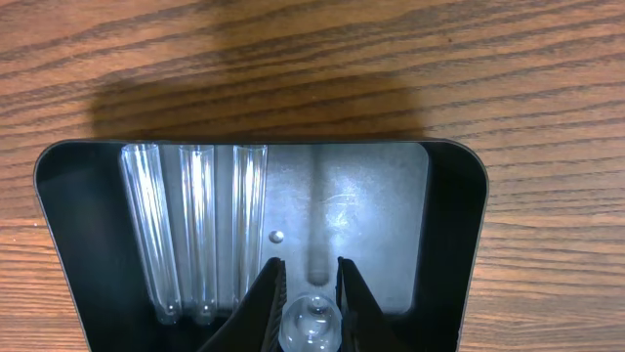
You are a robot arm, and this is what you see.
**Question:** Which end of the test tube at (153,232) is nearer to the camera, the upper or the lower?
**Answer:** The upper end

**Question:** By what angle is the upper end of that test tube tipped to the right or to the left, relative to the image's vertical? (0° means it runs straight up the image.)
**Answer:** 10 degrees to the left

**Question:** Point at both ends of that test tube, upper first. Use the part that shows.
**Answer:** (138,143) and (168,324)

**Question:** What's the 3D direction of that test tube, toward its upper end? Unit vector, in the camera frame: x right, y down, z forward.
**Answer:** x=0.02, y=-0.94, z=-0.33

